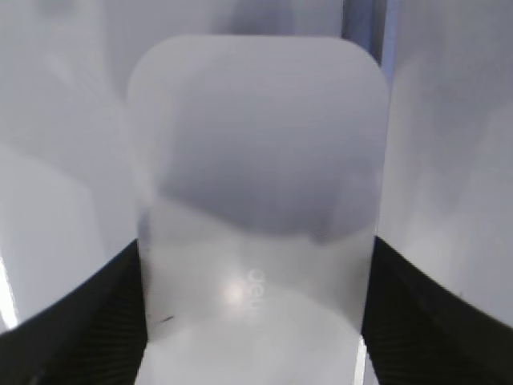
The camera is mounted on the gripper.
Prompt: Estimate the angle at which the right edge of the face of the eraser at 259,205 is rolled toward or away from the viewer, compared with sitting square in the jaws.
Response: 0°.

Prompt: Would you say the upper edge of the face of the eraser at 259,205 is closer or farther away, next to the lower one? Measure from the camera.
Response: Closer.

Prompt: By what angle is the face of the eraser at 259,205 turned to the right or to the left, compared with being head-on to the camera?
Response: 2° right.

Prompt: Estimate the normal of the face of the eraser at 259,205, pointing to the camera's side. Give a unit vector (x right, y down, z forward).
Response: [0.03, 0.34, -0.94]

